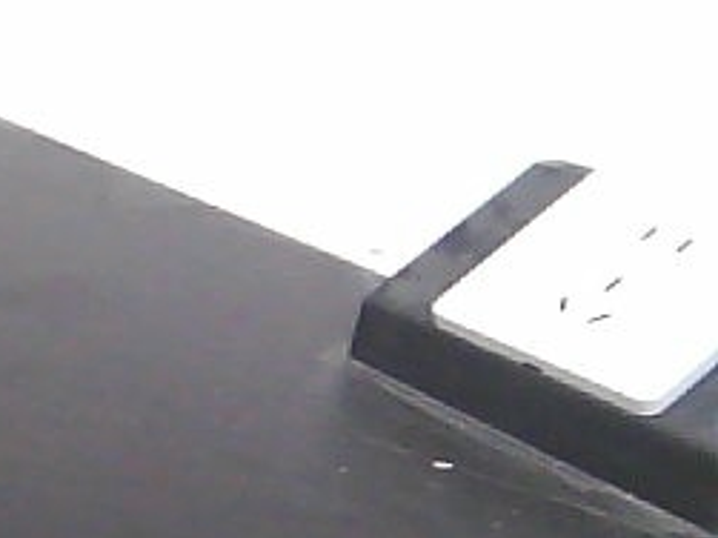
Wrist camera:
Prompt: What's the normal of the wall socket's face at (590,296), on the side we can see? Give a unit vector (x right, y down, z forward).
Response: x=-0.15, y=-0.76, z=-0.63

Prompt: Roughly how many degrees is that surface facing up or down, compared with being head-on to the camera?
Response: 49° up

